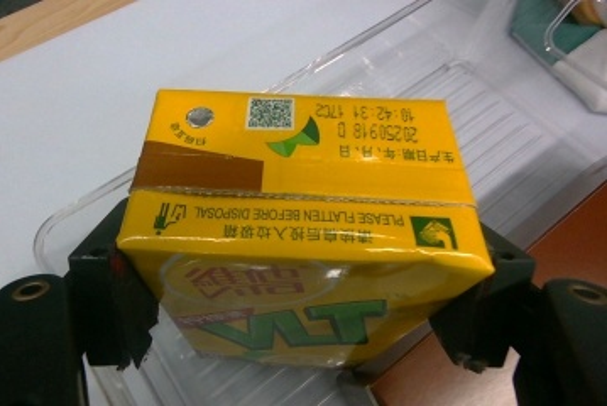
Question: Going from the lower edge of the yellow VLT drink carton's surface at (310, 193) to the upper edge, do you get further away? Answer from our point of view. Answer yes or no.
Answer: yes

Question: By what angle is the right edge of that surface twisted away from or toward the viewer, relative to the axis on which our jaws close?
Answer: 1° toward

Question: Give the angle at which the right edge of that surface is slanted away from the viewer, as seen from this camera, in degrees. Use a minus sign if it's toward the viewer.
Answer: 8

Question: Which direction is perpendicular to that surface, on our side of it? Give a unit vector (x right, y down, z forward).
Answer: x=0.11, y=-0.46, z=-0.88

